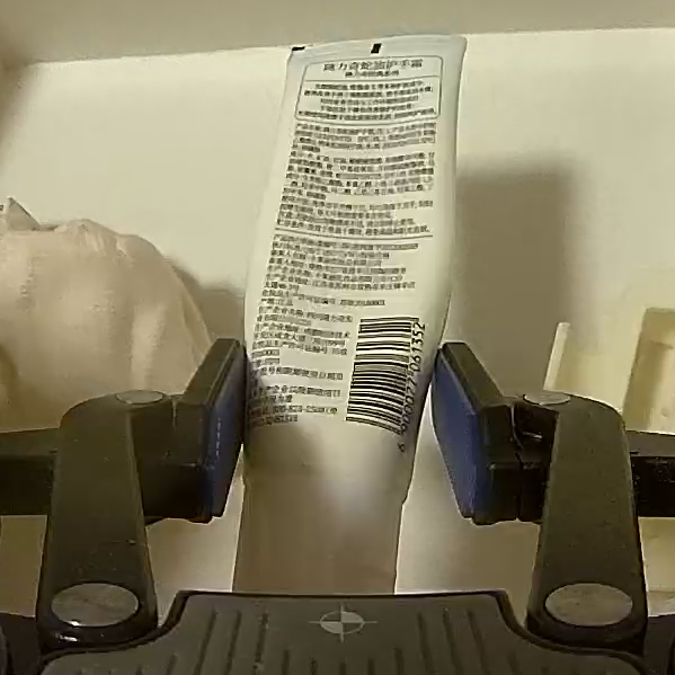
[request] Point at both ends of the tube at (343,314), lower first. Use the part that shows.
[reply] (315,601) and (370,25)
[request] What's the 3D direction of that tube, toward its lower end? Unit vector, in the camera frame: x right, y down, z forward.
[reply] [-0.09, 0.92, -0.39]
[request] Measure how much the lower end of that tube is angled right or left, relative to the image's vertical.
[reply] Left by 5°.
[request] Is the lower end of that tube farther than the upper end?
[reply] No.
